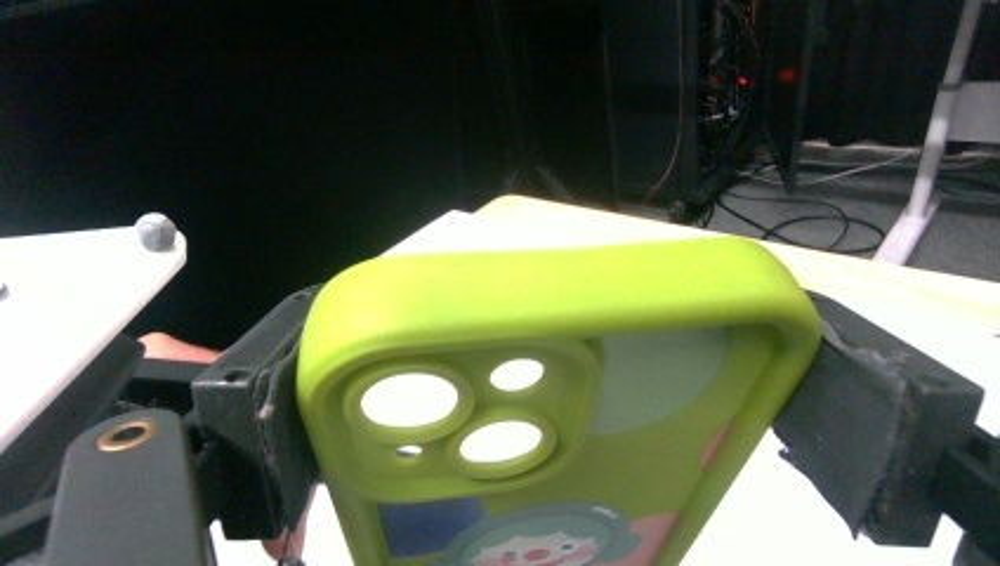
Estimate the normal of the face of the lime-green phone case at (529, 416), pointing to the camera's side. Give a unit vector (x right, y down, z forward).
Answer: x=0.15, y=0.57, z=-0.81
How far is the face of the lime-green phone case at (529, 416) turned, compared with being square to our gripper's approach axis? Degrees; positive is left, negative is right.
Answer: -9
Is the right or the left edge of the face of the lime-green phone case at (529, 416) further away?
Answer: Right.
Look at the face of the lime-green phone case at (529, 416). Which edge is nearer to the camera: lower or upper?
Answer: Upper.
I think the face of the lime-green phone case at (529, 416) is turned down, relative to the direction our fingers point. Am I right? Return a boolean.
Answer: True
